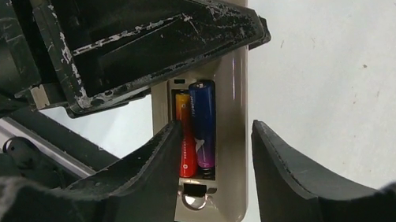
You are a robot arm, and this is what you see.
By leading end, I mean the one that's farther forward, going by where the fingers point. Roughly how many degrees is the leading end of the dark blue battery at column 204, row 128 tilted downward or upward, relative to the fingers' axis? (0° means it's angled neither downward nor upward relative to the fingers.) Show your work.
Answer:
Ends: upper column 201, row 80; lower column 207, row 177
Axis, lower to upper (right, down, forward): (-0.06, -0.98, -0.20)
Fingers: (0.04, -0.81, 0.58)
Result: 48 deg upward
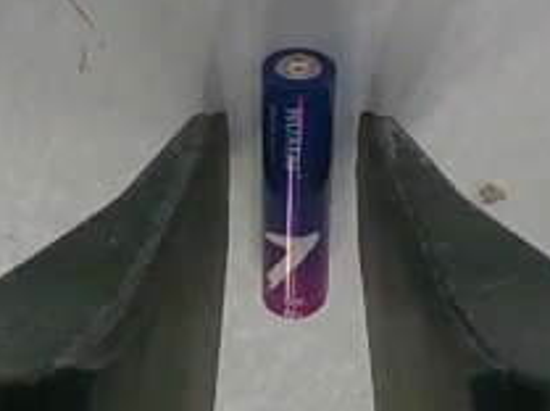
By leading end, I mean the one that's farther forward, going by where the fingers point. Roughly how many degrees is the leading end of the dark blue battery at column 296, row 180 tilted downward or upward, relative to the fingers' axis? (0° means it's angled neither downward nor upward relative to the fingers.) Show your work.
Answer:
Ends: upper column 301, row 48; lower column 291, row 317
Axis, lower to upper (right, down, forward): (0.02, -0.87, -0.50)
Fingers: (0.01, -0.88, 0.48)
Result: 59 deg upward
